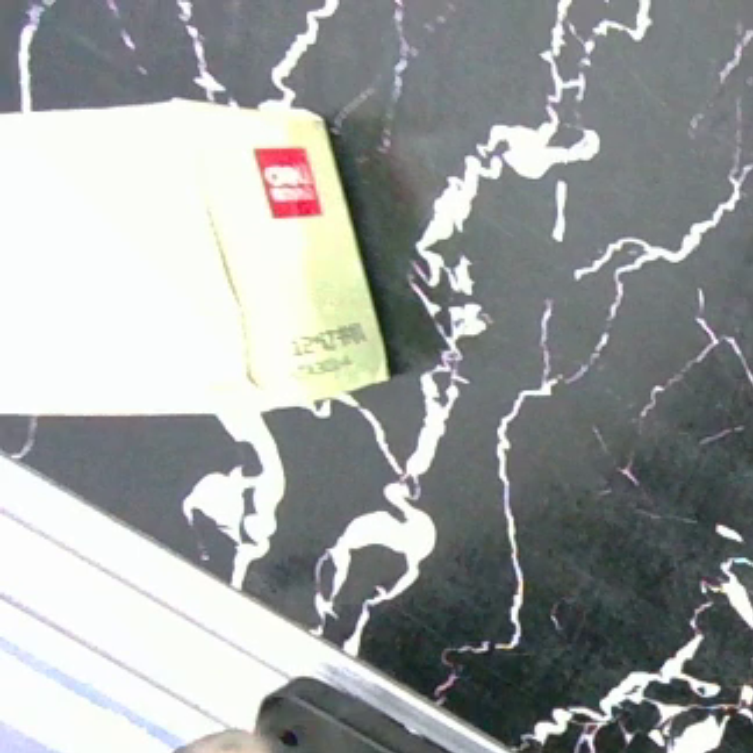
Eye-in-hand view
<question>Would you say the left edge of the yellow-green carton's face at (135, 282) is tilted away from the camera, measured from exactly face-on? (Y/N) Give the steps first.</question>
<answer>Normal (right, down, forward): [-0.61, 0.25, -0.76]
Result: Y</answer>
